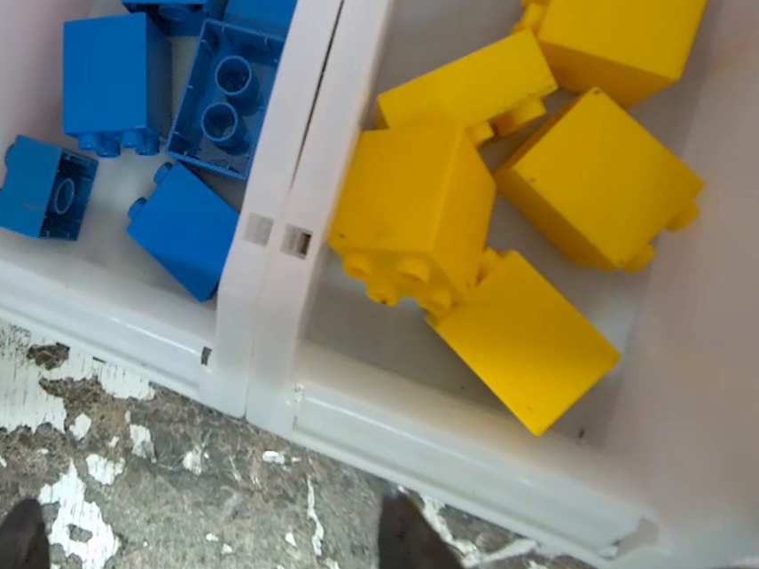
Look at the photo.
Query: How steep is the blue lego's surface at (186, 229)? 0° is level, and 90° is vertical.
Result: 1°
